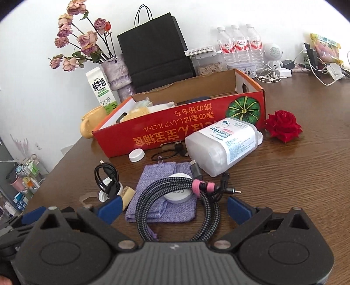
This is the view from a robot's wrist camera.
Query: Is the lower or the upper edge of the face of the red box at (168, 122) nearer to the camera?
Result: upper
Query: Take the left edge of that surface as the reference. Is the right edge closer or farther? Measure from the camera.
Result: closer
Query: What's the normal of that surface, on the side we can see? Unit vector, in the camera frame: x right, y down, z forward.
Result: x=-0.13, y=0.59, z=-0.80
